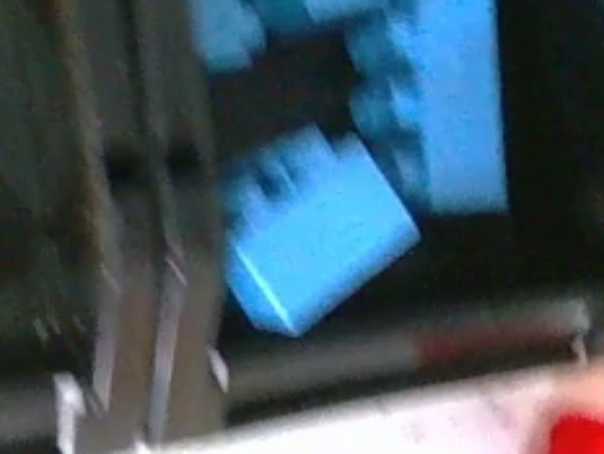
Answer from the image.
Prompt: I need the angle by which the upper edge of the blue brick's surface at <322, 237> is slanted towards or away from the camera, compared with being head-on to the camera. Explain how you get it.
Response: Normal (right, down, forward): (0.35, -0.02, -0.94)
Result: 1 degree away.

